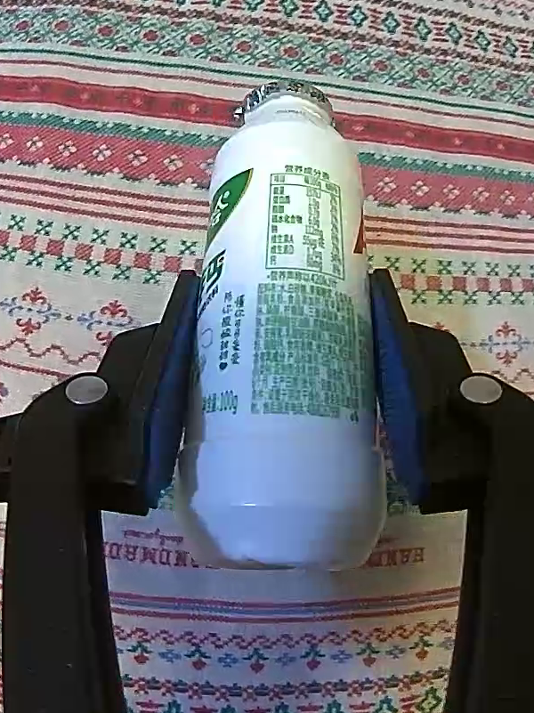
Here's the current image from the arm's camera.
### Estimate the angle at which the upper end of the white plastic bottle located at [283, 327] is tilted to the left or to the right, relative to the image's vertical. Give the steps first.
Ends: upper [286, 82]; lower [280, 568]
Result: 1° to the right

